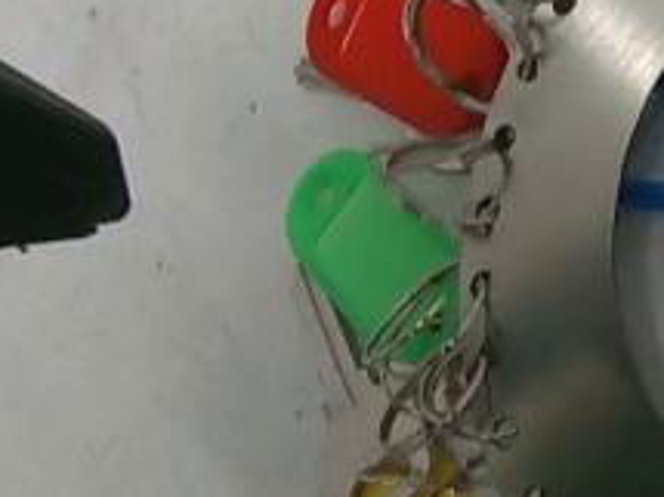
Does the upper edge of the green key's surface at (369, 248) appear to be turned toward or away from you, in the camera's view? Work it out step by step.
Normal (right, down, forward): [-0.73, -0.26, -0.63]
Result: Away.
